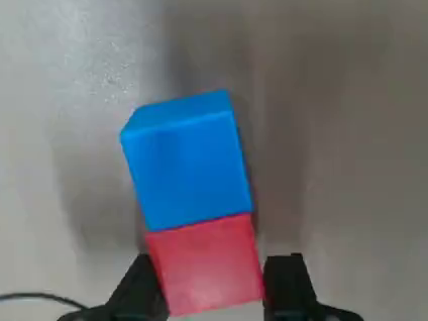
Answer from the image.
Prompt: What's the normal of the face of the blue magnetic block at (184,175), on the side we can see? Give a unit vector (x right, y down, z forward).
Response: (-0.01, 0.32, -0.95)

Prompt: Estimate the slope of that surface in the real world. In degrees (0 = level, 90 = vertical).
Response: 2°

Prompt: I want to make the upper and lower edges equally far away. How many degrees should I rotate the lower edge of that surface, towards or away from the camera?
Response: turn it 21° towards the camera

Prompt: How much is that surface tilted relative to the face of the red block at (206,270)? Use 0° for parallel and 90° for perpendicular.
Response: 1°

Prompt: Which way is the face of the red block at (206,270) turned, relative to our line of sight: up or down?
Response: down

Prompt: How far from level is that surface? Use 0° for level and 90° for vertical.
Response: 2°

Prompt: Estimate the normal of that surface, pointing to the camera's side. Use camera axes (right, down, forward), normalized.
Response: (-0.02, 0.31, -0.95)

